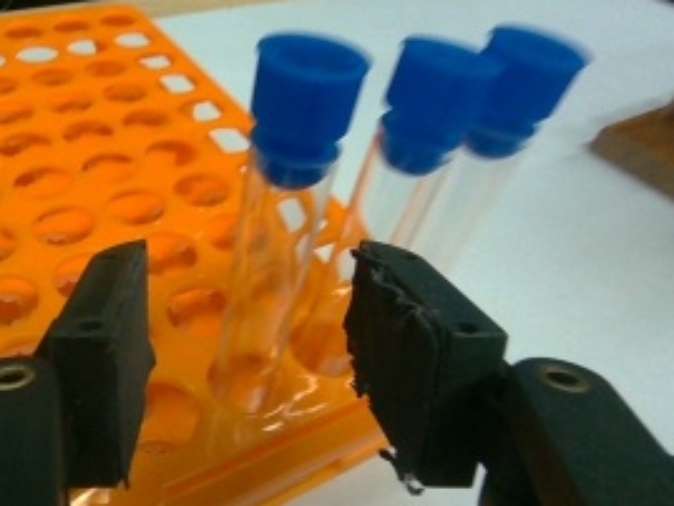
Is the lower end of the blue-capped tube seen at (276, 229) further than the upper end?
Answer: Yes
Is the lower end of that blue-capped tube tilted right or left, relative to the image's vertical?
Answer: Left
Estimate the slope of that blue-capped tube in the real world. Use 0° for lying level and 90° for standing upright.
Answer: 89°
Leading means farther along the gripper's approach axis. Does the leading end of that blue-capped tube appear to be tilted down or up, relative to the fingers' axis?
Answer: Down
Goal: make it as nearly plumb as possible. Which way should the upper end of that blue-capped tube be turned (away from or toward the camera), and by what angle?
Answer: Turn it toward the camera by 1°
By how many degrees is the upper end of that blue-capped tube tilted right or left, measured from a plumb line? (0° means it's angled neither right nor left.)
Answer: 0°
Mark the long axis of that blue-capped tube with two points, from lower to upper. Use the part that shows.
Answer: (237, 410) and (316, 35)
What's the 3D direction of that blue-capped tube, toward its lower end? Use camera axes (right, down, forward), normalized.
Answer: x=-0.23, y=0.73, z=0.65
